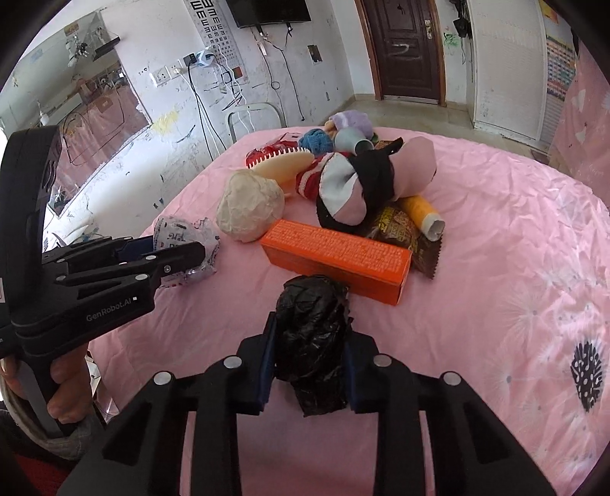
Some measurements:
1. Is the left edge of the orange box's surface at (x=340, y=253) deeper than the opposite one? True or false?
True
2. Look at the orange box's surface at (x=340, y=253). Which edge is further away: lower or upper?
Upper
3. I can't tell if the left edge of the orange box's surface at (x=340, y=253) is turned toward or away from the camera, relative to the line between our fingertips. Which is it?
Away
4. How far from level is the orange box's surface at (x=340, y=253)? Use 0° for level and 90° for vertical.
0°
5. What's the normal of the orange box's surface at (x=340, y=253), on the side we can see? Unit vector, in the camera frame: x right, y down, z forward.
[-0.25, -0.63, -0.73]
